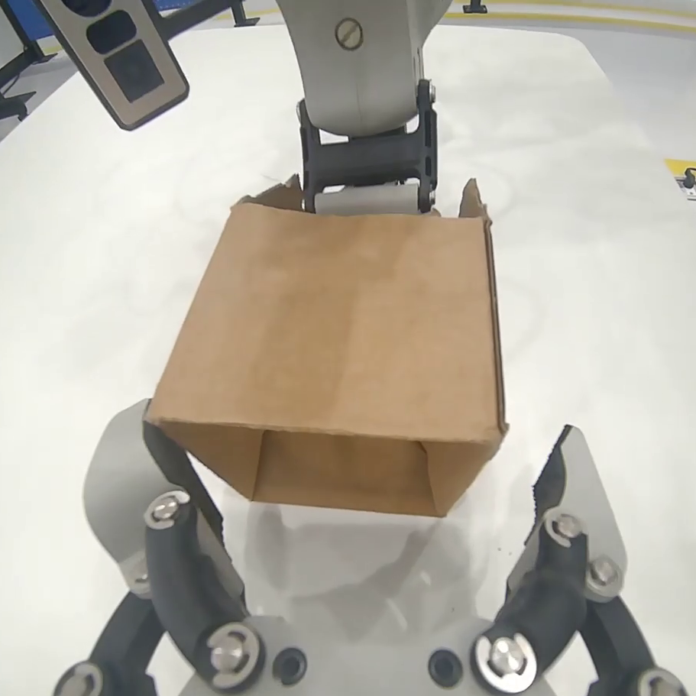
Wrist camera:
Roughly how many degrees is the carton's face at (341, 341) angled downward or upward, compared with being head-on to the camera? upward by 37 degrees
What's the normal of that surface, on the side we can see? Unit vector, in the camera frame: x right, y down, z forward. x=-0.07, y=-0.58, z=-0.81
